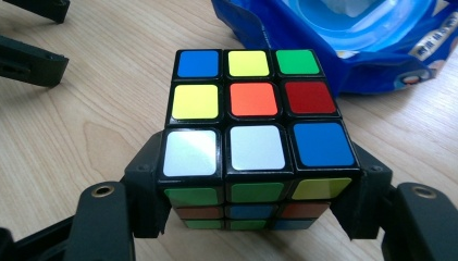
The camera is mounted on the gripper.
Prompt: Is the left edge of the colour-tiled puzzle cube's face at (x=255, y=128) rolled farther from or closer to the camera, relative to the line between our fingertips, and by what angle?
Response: farther from the camera by 2 degrees

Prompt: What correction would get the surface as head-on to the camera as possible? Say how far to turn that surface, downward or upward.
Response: turn it downward by 34 degrees

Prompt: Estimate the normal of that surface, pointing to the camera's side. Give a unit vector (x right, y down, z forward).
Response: x=-0.02, y=-0.55, z=-0.84

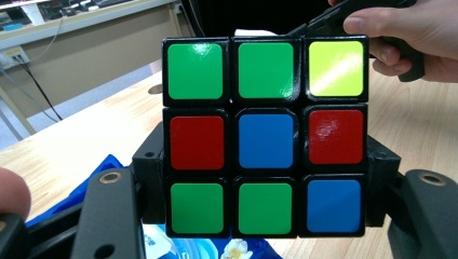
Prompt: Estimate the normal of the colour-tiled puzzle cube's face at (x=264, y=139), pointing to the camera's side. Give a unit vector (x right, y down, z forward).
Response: x=-0.05, y=0.08, z=-1.00

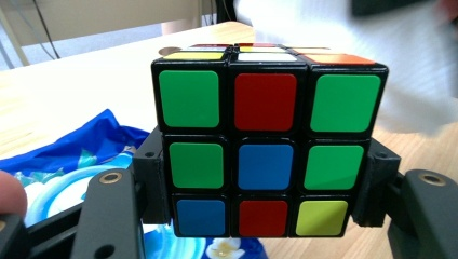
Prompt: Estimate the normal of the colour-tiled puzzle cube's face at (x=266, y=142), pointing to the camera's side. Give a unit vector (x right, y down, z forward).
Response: x=-0.06, y=0.36, z=-0.93

